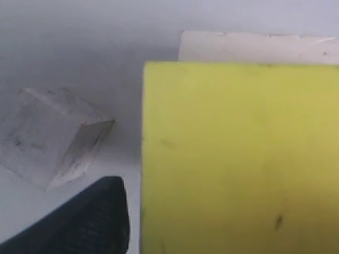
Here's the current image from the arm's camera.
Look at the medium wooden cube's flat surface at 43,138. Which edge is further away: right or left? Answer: the left edge
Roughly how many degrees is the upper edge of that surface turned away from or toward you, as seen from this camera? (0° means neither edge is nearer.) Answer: 7 degrees toward me
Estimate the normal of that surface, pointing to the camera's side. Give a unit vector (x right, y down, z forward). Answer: (-0.32, 0.09, -0.94)
